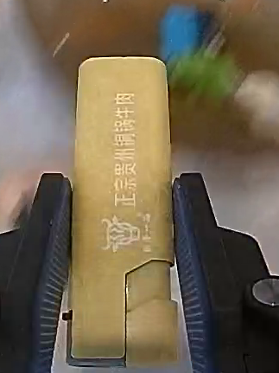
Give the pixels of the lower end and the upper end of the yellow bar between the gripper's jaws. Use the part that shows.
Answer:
(122, 367) and (123, 56)
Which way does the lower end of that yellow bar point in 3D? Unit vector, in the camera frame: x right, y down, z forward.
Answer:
(0.02, 0.84, -0.54)
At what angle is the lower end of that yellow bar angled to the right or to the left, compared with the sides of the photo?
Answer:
0°
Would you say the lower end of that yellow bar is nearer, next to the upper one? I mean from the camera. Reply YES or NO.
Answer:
YES
